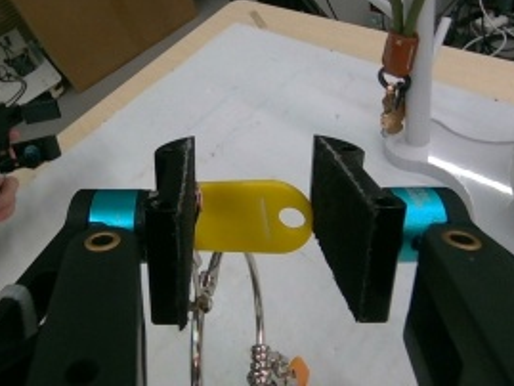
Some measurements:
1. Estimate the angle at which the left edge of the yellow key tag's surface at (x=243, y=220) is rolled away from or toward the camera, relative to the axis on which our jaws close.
Away by 8 degrees
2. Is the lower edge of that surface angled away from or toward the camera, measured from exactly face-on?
Away
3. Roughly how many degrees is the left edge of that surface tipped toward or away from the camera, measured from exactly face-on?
Away by 4 degrees
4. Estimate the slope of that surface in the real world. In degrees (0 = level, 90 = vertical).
57 degrees
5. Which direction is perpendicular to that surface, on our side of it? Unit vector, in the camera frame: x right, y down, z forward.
[-0.03, 0.32, -0.95]
